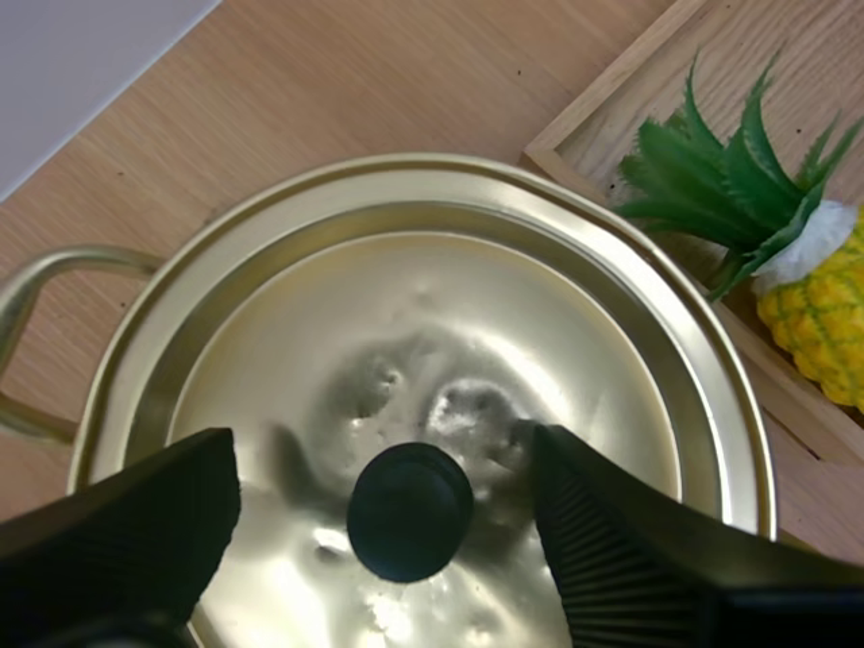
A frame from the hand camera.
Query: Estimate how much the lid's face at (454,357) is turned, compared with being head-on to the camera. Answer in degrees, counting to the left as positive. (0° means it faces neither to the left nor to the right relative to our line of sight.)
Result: 0
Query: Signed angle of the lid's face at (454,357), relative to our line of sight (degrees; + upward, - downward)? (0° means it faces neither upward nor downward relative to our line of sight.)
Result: 5
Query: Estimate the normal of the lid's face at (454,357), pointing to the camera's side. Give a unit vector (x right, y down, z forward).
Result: x=-0.04, y=-0.15, z=-0.99
